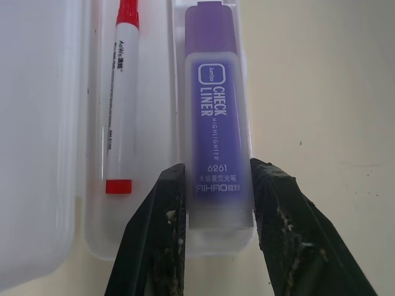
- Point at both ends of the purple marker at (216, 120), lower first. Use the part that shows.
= (220, 228) and (210, 1)
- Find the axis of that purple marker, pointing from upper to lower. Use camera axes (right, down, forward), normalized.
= (0.01, 0.94, -0.35)
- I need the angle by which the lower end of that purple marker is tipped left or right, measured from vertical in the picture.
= 2° right
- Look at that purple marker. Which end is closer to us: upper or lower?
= the lower end
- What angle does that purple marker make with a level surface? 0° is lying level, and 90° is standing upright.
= 12°
